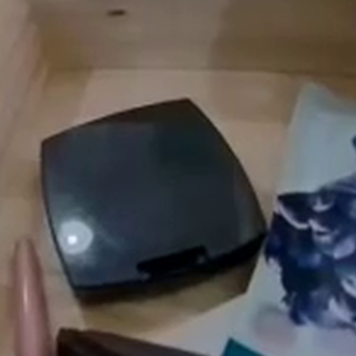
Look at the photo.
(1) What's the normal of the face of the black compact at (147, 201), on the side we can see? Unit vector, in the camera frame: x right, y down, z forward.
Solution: x=0.04, y=-0.54, z=-0.84
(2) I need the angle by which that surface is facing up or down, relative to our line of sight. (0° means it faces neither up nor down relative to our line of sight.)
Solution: 29° up
